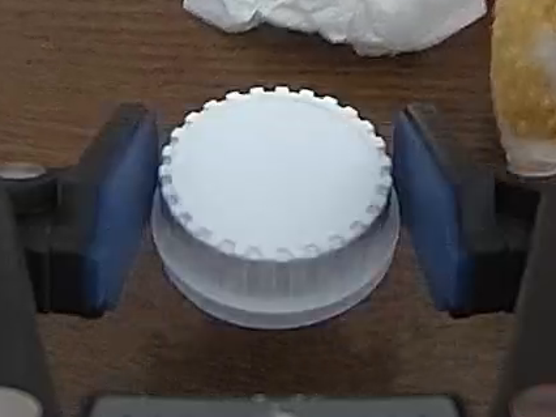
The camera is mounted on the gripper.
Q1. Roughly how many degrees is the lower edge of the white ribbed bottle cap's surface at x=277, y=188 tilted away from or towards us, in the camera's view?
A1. towards us by 36°

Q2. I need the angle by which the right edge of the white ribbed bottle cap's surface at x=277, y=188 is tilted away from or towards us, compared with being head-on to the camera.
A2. towards us by 1°

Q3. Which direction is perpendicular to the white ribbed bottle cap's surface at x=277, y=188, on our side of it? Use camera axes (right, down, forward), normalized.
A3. [-0.01, -0.57, -0.82]

